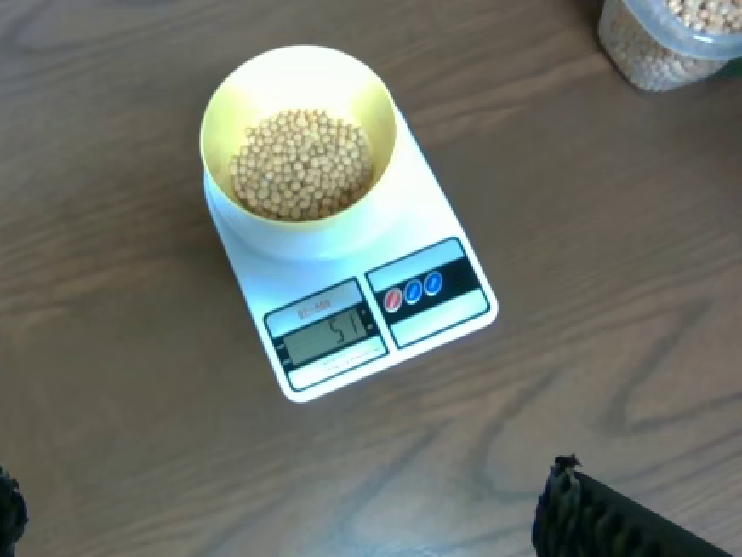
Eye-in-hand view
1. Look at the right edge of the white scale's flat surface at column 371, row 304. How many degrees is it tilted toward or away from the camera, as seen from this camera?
away by 6 deg
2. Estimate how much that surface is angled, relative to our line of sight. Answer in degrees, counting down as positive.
-9
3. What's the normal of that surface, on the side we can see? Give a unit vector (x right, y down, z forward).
[0.11, -0.21, -0.97]
